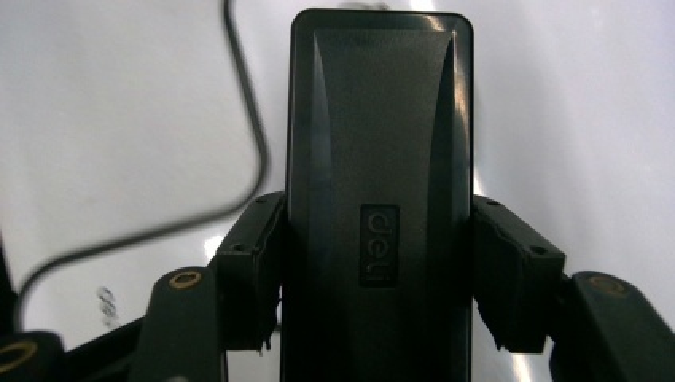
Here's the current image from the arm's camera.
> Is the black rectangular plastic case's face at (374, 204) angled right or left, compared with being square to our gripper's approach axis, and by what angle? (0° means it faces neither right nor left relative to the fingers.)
left by 2°
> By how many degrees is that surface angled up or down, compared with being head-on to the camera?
up by 1°
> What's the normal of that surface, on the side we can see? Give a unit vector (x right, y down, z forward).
x=-0.03, y=-0.06, z=-1.00
